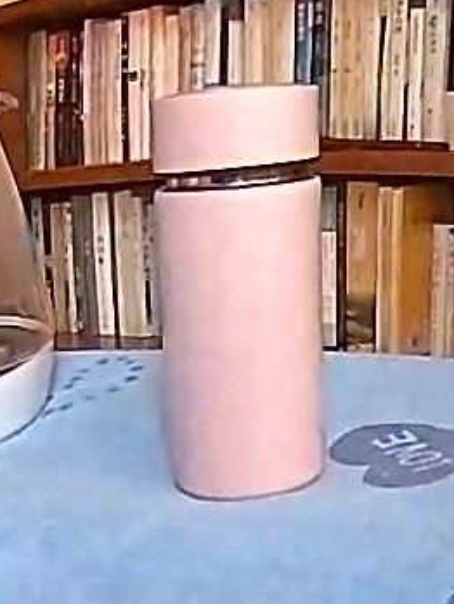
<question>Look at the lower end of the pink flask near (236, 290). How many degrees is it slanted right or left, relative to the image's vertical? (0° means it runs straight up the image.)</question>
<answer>right by 1 degree</answer>
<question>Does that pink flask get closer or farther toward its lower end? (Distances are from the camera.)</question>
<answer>farther</answer>
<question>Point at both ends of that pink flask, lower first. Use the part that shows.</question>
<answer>(242, 497) and (239, 85)</answer>
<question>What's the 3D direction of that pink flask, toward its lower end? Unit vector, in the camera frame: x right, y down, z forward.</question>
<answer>[0.04, 0.98, 0.20]</answer>
